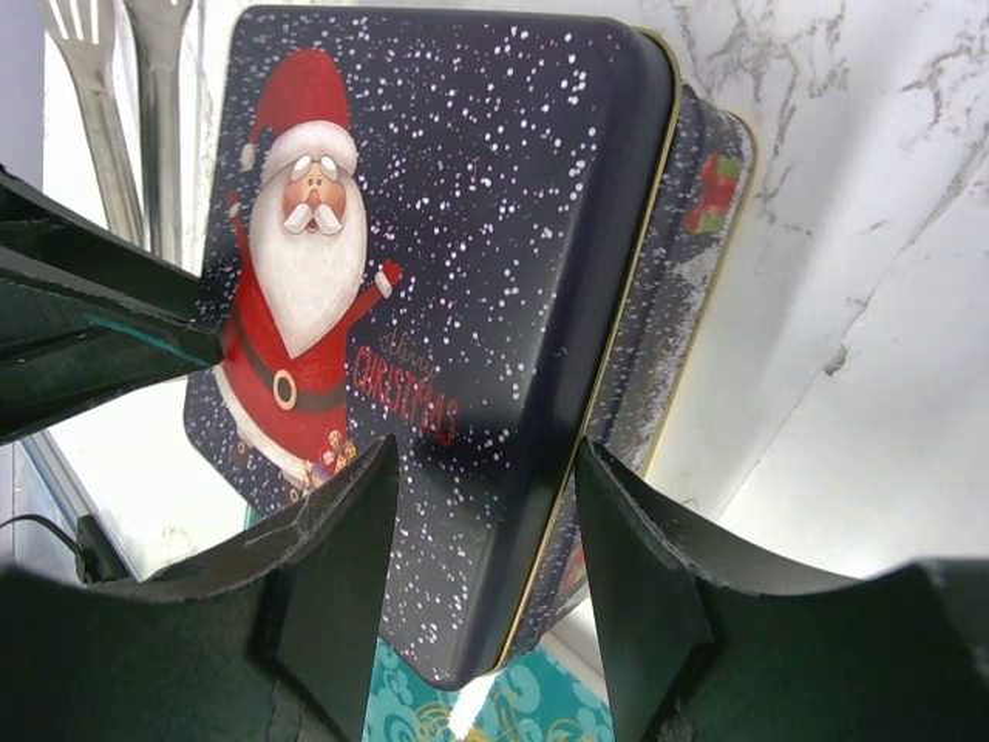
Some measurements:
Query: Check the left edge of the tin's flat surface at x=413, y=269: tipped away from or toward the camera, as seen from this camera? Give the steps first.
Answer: Normal (right, down, forward): x=-0.64, y=0.05, z=-0.76
Result: Away
